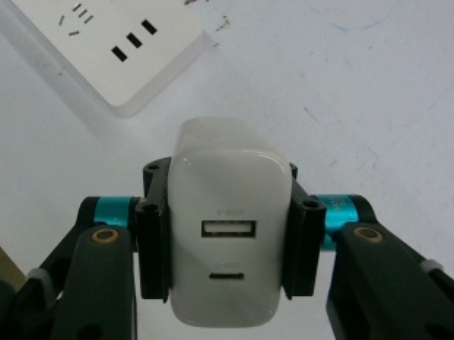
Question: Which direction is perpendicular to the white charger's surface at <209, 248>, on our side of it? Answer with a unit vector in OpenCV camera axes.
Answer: (0.11, 0.30, -0.95)

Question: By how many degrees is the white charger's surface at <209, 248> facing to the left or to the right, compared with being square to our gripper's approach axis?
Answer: 1° left.

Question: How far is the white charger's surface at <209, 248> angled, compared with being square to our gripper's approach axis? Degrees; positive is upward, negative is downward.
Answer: 1

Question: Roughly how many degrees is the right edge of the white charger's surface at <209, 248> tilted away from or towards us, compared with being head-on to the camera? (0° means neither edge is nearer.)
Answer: 4° away.

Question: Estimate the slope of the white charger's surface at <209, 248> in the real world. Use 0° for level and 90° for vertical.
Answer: 22°.

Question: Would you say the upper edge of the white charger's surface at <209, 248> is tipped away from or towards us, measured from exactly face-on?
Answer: Towards.

